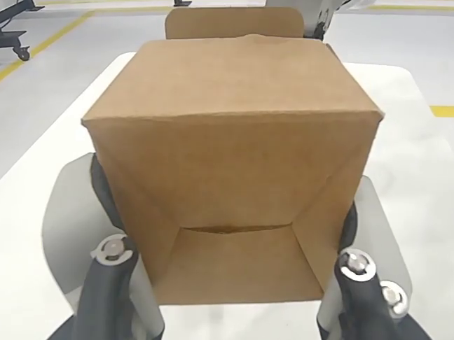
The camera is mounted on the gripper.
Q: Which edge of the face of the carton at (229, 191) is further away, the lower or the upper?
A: The lower edge.
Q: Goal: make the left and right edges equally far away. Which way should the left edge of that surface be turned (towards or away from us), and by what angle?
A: 0°.
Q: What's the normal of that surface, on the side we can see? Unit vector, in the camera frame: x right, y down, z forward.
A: [0.00, 0.54, -0.84]
